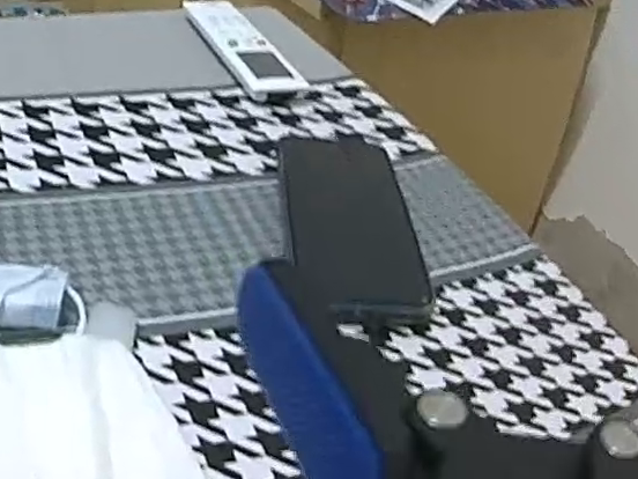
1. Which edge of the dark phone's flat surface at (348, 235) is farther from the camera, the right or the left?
right
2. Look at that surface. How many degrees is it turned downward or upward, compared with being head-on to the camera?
55° up
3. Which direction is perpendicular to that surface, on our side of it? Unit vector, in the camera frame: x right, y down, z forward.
[0.20, -0.79, -0.58]
